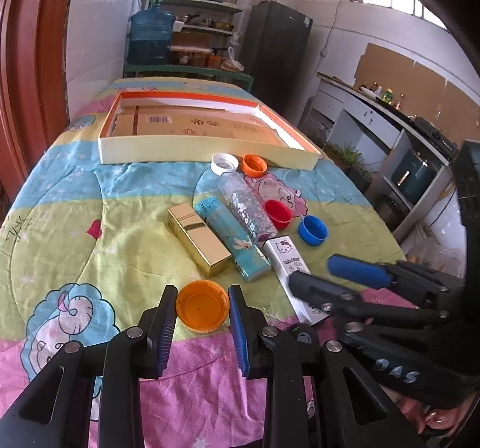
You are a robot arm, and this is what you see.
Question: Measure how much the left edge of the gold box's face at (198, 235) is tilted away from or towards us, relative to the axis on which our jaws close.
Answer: Towards by 6°.

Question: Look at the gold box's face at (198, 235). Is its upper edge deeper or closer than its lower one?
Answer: Deeper.

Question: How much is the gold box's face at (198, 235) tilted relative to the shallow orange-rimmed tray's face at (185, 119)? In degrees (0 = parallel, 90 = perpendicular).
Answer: 4°.

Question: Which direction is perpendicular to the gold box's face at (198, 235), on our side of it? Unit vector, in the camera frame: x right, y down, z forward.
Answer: (0.25, -0.66, -0.71)

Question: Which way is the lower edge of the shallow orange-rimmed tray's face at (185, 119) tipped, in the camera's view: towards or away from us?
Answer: Towards.

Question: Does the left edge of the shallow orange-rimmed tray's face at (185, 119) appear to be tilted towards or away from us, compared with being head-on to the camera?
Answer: Towards.

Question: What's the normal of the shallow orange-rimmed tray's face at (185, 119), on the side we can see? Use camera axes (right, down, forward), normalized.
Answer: (0.29, -0.69, -0.67)

